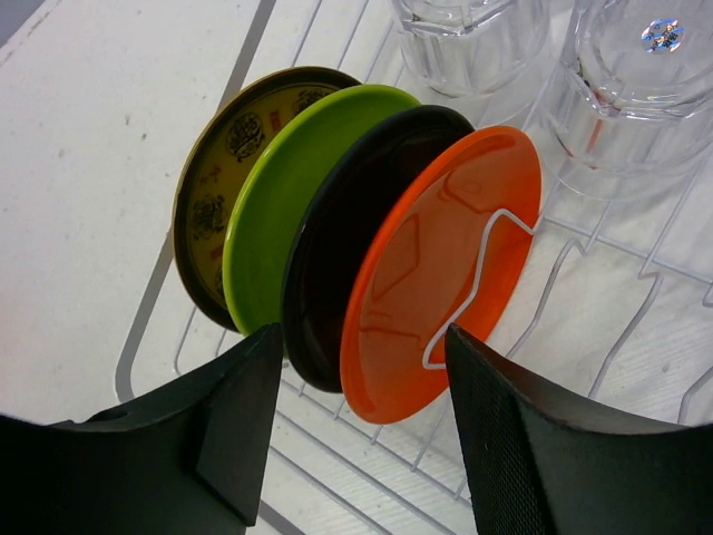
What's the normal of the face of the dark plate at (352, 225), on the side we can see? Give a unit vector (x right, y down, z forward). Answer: [0.65, 0.37, -0.66]
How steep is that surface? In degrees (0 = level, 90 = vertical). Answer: 70 deg
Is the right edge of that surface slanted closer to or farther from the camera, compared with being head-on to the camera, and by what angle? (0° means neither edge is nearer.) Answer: 43 deg farther
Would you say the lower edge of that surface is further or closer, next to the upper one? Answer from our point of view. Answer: further
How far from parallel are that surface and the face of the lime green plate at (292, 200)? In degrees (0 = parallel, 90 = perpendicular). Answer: 5 deg
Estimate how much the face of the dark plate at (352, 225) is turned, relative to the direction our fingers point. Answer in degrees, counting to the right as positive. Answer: 44
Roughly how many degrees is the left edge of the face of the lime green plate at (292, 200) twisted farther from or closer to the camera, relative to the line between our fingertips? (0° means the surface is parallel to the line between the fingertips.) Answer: 44 deg closer
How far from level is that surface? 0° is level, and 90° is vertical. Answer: 74 deg
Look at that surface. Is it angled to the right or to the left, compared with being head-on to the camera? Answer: right
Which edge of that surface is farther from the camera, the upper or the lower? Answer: lower
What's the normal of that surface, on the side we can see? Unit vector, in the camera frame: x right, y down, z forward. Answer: [0.68, 0.41, -0.60]
